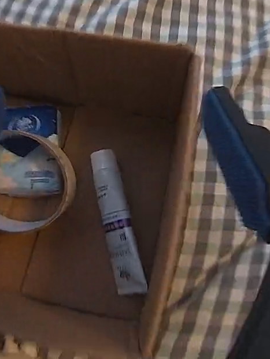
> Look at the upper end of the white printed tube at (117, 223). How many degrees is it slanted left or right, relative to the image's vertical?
Left by 13 degrees.
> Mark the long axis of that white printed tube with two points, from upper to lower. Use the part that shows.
(101, 150) and (134, 295)
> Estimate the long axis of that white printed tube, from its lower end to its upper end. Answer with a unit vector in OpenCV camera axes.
(-0.23, -0.96, 0.18)
